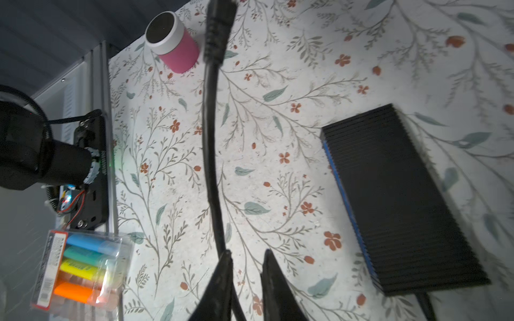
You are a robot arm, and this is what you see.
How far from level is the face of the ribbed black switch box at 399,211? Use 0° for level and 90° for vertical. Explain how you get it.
Normal (right, down, forward): [-0.28, -0.26, -0.92]
Up: [-0.27, -0.26, -0.93]
Result: 0 degrees

